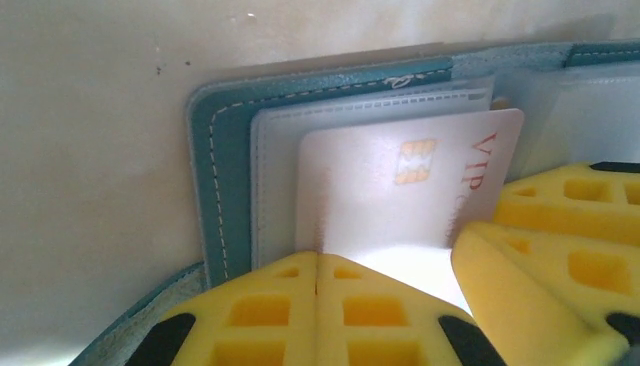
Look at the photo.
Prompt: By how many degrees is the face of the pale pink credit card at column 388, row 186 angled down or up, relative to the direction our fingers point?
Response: down by 3 deg

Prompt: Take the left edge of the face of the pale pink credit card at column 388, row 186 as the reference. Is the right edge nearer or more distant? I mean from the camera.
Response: more distant

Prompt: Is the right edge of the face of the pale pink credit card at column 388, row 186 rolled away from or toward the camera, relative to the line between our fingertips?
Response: away

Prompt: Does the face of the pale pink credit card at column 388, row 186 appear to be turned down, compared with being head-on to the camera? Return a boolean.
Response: true

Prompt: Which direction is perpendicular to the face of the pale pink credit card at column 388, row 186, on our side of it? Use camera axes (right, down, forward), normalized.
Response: (0.31, 0.57, -0.76)

